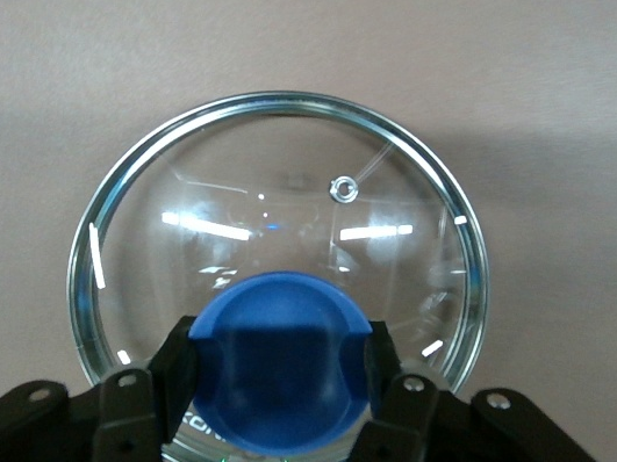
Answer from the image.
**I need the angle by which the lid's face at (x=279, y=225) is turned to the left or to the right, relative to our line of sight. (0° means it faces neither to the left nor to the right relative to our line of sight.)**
4 deg left

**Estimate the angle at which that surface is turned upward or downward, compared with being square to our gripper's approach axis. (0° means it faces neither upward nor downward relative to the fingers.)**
1 deg down

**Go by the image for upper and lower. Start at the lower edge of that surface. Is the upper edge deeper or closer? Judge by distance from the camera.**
Closer

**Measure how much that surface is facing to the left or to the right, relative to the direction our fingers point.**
0 deg

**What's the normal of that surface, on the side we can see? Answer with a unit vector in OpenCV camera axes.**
[0.00, 0.20, -0.98]

